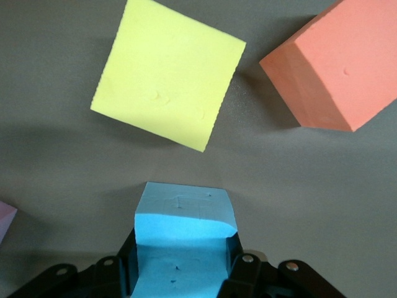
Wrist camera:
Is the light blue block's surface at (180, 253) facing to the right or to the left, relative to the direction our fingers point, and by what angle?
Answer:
2° to the right
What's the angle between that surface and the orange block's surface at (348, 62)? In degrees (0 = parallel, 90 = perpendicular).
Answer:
2°
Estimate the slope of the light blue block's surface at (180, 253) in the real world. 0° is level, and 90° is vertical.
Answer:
3°
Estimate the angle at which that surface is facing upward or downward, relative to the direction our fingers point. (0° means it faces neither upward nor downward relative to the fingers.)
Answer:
3° downward
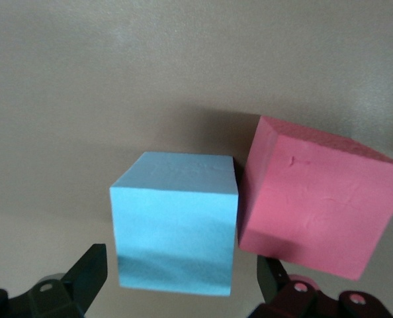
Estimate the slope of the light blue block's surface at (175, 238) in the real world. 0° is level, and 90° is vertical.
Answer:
2°
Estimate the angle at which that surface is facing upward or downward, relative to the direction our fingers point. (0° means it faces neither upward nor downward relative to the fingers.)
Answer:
12° downward
